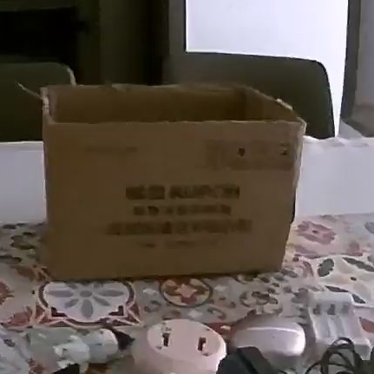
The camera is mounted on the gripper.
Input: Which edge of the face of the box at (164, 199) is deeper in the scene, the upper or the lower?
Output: Lower.
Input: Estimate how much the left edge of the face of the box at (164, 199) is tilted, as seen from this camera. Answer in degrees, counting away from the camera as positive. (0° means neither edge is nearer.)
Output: -12
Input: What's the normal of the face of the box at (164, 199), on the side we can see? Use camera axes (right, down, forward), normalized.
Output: [0.23, 0.42, -0.88]
